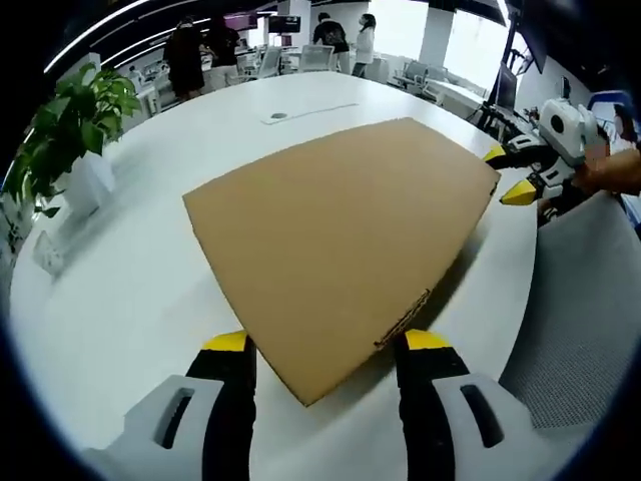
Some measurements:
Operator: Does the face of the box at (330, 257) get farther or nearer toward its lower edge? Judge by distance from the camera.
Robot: nearer
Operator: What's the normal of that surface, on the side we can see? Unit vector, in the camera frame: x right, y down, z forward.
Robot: (0.04, -0.57, -0.82)
